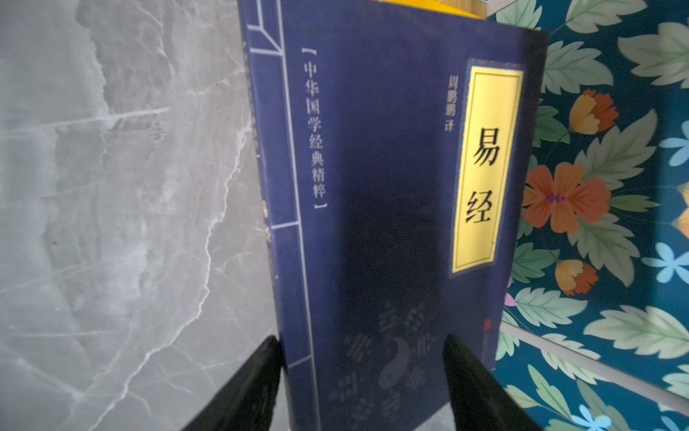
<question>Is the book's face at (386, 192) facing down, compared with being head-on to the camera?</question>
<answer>yes</answer>
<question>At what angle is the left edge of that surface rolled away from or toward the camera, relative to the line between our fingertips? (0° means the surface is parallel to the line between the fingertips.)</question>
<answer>27 degrees toward</answer>
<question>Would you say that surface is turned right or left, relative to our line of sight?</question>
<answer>right</answer>
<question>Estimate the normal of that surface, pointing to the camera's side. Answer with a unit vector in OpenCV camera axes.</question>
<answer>x=0.41, y=0.22, z=-0.89</answer>
